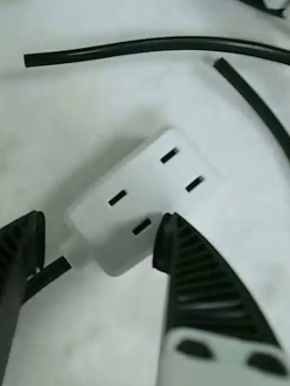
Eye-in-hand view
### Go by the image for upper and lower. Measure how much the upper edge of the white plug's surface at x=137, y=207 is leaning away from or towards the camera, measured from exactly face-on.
away by 3°

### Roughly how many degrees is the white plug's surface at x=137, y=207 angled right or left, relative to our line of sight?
right by 7°

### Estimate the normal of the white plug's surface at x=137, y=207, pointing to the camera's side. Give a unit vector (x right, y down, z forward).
x=0.14, y=-0.08, z=-0.99

